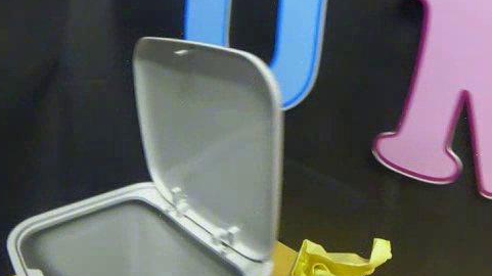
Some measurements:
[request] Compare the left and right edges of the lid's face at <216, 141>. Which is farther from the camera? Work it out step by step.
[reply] Normal (right, down, forward): [-0.74, 0.30, -0.61]
Result: Left.
